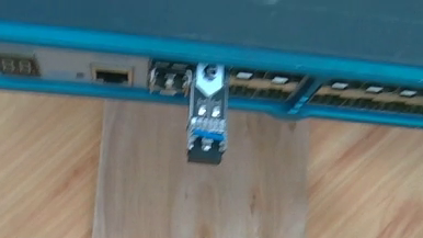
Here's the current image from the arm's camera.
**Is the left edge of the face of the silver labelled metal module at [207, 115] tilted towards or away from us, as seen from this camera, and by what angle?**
0°

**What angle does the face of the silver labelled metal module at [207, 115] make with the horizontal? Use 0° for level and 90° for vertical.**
12°

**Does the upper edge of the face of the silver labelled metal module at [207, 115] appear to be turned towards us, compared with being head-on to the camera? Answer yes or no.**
no

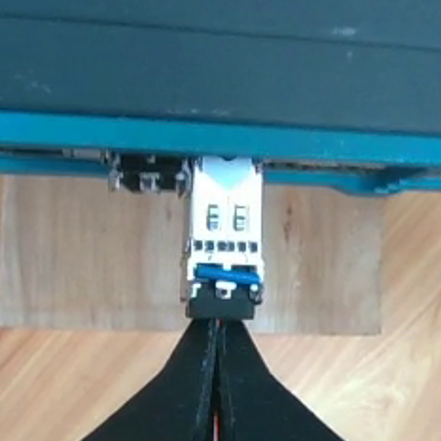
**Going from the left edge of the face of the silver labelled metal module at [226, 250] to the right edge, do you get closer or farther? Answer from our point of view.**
farther

